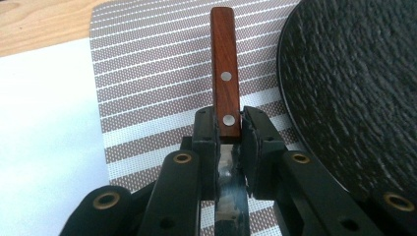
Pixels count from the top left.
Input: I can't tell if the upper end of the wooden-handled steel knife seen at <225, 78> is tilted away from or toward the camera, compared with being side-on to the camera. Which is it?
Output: Away from the camera.
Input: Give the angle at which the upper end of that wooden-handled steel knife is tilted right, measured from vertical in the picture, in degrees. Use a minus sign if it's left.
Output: -4
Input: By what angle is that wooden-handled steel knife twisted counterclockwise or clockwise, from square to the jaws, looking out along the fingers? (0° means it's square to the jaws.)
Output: Counterclockwise by 2 degrees.
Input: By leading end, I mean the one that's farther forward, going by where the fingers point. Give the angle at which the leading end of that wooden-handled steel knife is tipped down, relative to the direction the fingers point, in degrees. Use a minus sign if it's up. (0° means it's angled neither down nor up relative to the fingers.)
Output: -50
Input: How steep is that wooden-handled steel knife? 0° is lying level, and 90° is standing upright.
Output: 1 degree.
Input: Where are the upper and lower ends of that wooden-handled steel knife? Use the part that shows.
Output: <220, 6> and <229, 143>
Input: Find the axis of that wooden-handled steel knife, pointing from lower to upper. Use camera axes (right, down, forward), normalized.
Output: x=-0.02, y=-0.92, z=0.38
